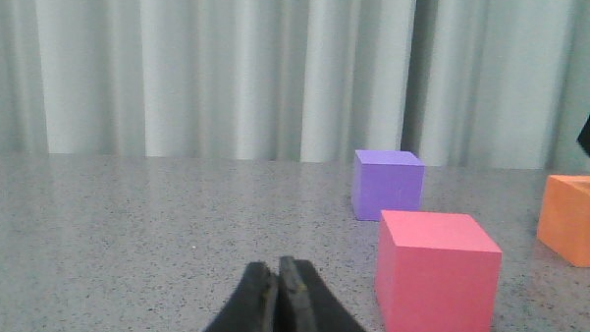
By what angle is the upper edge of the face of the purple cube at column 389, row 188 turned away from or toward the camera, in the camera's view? 18° toward the camera
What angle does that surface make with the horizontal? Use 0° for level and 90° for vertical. 89°
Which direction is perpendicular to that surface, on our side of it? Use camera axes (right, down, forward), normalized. (0.01, 0.27, -0.96)
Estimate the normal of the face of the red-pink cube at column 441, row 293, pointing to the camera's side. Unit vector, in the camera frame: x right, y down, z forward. (-0.06, 0.26, -0.96)
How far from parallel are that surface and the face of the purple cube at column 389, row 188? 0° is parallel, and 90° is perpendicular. 4°
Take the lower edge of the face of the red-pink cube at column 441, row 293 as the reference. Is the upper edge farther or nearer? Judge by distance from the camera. nearer
